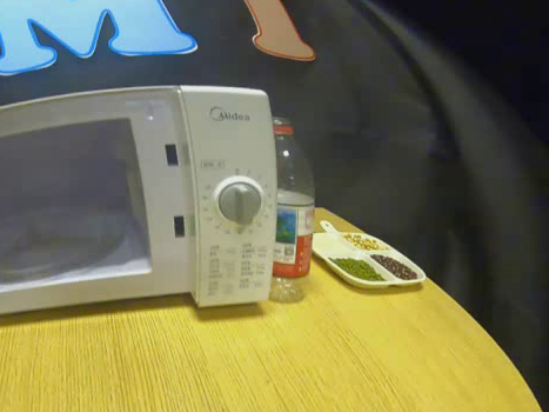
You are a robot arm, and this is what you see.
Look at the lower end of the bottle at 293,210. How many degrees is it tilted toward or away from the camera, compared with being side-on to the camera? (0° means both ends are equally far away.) away by 15 deg
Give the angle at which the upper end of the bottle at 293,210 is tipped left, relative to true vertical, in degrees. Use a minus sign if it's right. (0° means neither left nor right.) 1
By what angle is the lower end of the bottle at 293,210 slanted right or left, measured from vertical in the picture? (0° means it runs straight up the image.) 0 deg
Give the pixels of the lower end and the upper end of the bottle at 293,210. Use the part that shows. 286,303 and 287,118
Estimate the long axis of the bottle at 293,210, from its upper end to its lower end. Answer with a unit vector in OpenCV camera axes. [-0.05, 0.97, 0.23]
